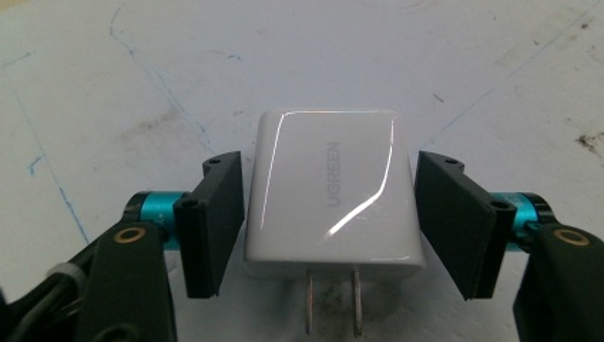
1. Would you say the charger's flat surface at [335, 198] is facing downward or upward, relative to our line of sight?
Upward.
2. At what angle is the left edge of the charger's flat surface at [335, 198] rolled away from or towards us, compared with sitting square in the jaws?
Away from us by 3 degrees.
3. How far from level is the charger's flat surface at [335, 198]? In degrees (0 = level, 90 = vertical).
2 degrees.
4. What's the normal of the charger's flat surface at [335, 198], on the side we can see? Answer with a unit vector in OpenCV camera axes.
x=-0.05, y=-0.47, z=-0.88
